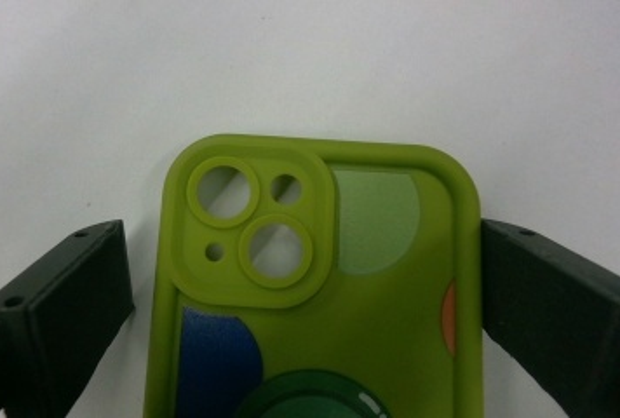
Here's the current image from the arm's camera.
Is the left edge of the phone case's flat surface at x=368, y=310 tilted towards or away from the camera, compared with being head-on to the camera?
Towards.
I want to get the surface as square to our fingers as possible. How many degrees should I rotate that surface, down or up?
Turn it down by 24°.
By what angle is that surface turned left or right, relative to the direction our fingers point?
Left by 1°.
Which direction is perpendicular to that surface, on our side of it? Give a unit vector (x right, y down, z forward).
x=0.10, y=-0.11, z=-0.99
